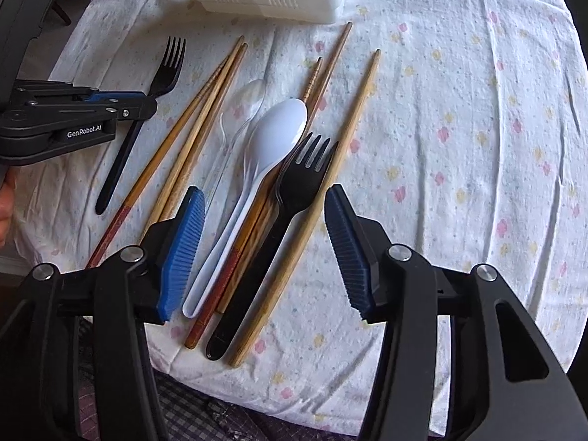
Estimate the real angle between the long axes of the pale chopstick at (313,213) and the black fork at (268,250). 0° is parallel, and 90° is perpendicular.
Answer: 4°.
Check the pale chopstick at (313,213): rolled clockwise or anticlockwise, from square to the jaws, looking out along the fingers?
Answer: Clockwise.
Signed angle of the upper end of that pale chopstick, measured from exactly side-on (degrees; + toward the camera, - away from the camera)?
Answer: -4
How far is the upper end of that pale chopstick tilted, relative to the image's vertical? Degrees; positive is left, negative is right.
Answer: -25
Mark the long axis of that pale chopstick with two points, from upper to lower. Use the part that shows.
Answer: (379,49) and (231,366)
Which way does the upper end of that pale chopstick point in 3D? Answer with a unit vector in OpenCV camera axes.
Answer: [0.42, -0.91, 0.00]
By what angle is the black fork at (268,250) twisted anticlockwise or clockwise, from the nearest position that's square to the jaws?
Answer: Clockwise by 27°.
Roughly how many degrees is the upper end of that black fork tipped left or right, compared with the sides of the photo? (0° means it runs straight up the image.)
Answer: Right by 26°.
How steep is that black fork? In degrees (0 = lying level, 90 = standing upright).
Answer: 4°.
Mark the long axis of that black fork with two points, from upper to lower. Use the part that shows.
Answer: (321,135) and (210,359)
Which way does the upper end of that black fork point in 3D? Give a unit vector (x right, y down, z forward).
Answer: [0.41, -0.91, -0.06]
